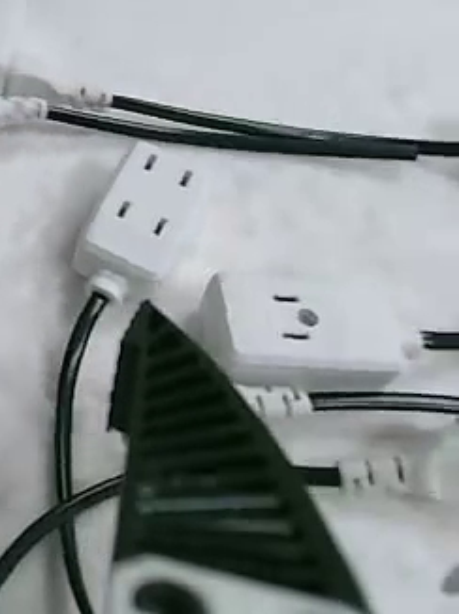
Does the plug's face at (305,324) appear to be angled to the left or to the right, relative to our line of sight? right
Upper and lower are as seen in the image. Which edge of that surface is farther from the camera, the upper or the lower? upper
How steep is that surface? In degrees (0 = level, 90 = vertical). 2 degrees
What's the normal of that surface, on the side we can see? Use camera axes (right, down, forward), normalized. [0.30, -0.51, -0.80]
